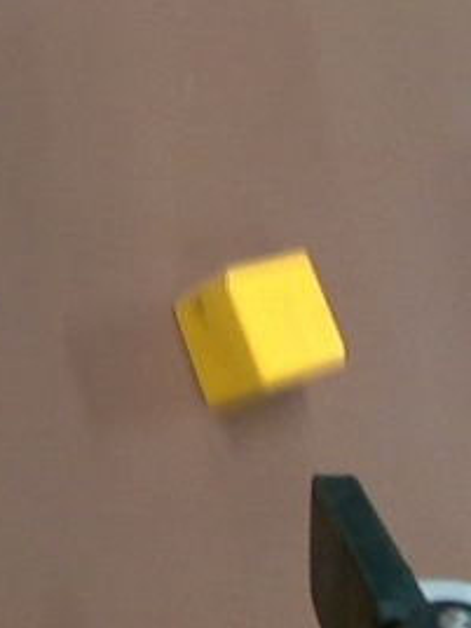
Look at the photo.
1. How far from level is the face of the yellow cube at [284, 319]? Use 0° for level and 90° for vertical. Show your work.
Normal (right, down, forward): x=0.51, y=-0.28, z=-0.81
Up: x=0.53, y=-0.31, z=-0.79
Result: 2°.
